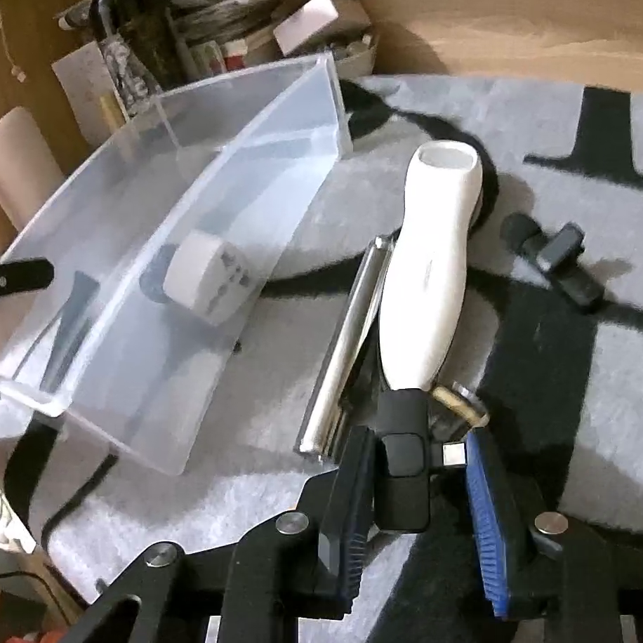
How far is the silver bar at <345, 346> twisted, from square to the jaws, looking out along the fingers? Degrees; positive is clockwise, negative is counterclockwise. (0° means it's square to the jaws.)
17
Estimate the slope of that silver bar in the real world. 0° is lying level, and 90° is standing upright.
5 deg
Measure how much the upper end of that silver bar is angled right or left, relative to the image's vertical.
right by 19 deg
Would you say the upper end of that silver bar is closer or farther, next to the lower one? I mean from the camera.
farther
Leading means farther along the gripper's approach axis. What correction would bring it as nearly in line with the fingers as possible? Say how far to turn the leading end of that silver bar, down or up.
turn it down by 44 deg
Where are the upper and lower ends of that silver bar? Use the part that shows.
<384, 236> and <309, 457>
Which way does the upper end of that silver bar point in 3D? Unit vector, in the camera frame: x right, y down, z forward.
x=0.32, y=-0.82, z=0.47
